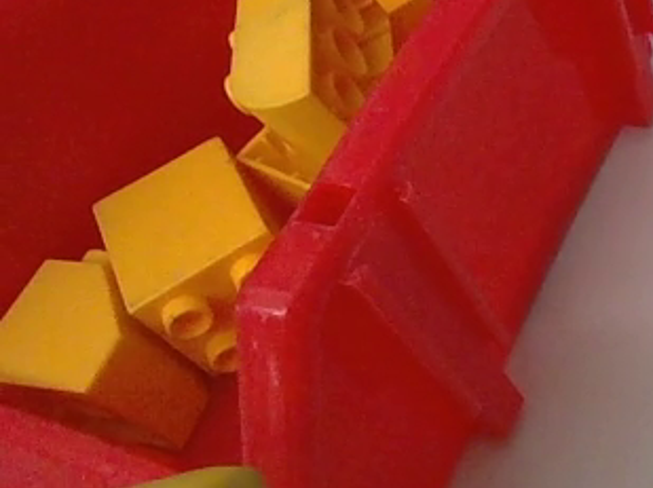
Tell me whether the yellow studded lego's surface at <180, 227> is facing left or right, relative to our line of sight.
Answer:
left
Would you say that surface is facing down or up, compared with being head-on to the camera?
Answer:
up
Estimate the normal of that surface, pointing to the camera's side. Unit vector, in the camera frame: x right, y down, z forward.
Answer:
[-0.45, -0.56, -0.70]
